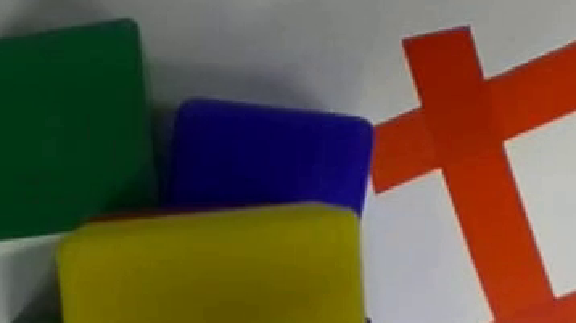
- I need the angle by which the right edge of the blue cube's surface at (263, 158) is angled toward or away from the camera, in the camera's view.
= Away by 4 degrees.
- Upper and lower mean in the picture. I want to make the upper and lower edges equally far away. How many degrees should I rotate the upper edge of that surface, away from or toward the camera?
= Turn it toward the camera by 3 degrees.
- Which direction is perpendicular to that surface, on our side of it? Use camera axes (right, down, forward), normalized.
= [0.09, -0.05, -0.99]
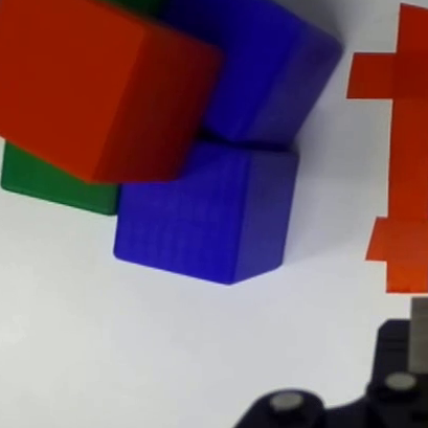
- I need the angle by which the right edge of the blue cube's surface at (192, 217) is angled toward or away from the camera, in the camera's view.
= Toward by 30 degrees.
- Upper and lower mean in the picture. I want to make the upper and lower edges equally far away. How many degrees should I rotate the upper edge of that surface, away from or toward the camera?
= Turn it away from the camera by 4 degrees.
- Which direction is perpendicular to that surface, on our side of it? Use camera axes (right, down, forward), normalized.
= [-0.48, 0.06, -0.88]
